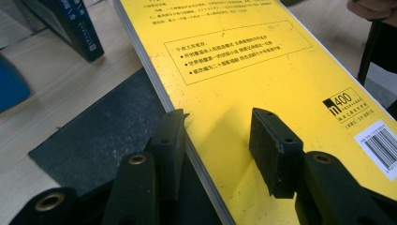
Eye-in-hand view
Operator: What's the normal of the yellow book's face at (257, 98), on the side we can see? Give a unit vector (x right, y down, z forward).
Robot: [0.24, -0.41, -0.88]
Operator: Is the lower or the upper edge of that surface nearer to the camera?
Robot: Lower.
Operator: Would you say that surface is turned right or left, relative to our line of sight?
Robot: Right.
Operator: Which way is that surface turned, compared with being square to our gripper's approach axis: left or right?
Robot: Right.
